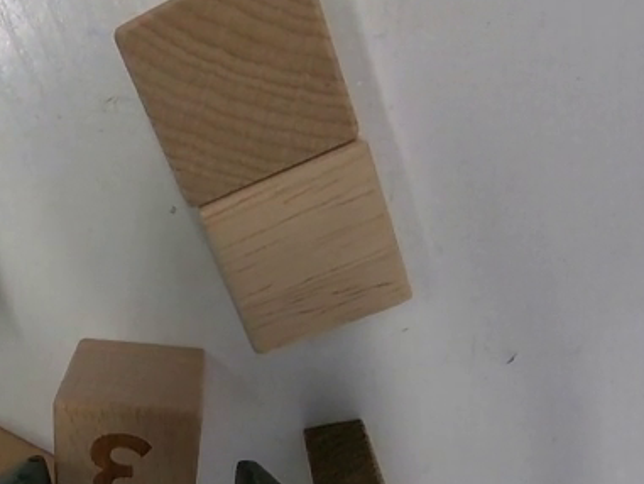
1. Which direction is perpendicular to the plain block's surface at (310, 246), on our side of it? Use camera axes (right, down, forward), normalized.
[0.15, 0.29, -0.94]
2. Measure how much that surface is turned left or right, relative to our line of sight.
8° right
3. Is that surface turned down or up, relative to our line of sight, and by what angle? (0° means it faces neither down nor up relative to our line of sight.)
18° down
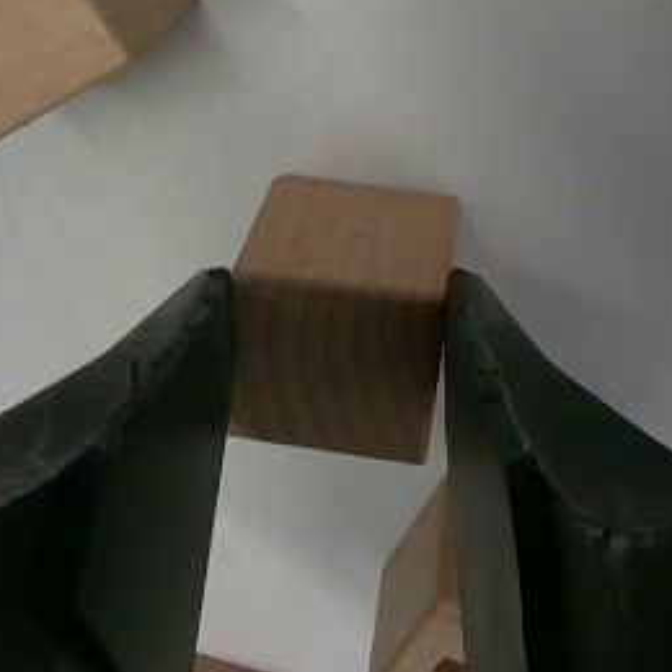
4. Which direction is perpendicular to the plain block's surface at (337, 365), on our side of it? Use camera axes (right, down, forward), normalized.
[-0.15, 0.54, -0.83]
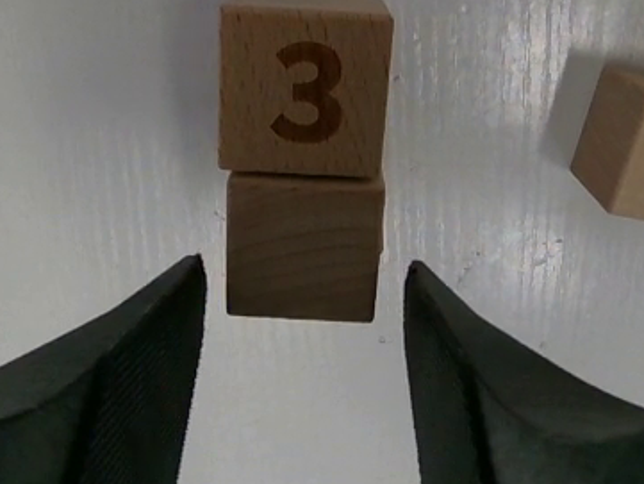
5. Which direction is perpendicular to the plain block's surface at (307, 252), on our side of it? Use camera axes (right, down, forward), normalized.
[-0.02, 0.42, -0.91]
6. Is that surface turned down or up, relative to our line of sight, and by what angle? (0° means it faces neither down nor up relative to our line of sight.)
26° down
